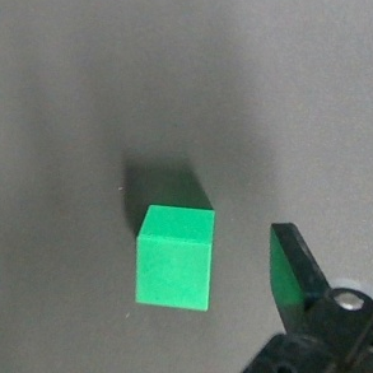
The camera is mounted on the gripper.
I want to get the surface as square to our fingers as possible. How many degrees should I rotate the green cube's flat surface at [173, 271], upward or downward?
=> turn it upward by 2°
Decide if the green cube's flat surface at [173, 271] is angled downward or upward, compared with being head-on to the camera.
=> downward
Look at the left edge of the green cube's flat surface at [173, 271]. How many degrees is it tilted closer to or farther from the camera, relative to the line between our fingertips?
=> farther from the camera by 9°
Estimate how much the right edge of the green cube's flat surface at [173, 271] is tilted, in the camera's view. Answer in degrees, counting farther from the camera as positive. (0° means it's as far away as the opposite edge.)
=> -10
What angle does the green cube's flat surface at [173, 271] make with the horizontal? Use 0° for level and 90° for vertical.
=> 4°
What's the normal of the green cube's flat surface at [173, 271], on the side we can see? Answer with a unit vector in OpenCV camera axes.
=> x=-0.12, y=0.34, z=-0.93
